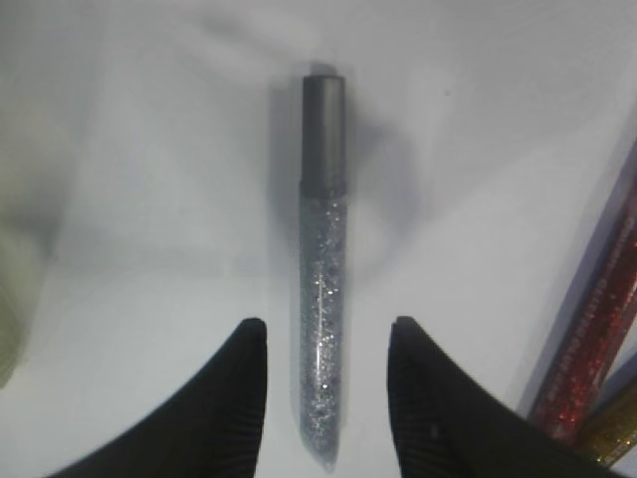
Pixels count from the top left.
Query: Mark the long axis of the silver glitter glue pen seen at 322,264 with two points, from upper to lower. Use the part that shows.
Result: 325,75 and 318,470
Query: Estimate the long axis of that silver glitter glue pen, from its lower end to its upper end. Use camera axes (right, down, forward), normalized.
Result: (0.01, -0.92, -0.39)
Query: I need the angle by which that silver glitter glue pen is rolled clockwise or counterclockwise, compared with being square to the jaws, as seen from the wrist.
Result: 0°
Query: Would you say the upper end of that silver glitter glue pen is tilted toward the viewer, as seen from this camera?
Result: yes
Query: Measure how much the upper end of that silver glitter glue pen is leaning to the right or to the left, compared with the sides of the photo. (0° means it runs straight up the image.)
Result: 1° right
